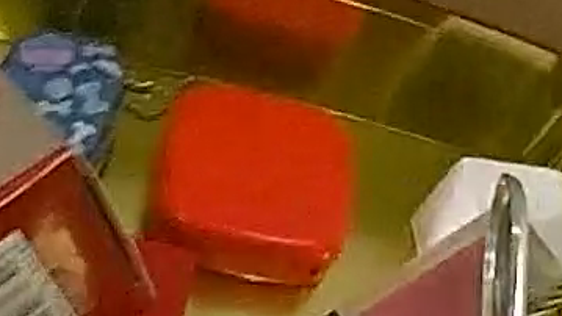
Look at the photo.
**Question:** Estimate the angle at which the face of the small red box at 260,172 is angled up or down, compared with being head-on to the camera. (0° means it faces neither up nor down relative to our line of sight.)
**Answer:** Up by 34 deg

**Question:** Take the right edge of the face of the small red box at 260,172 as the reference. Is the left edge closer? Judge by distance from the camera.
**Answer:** Yes

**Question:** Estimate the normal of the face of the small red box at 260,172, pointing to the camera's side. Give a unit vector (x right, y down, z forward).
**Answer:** [0.24, -0.55, -0.80]

